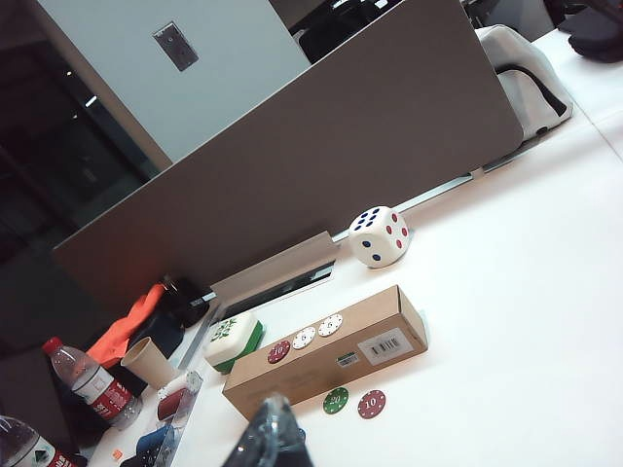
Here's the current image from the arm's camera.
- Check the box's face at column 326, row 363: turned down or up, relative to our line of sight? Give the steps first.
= Normal (right, down, forward): x=-0.14, y=0.44, z=-0.89
Result: Down
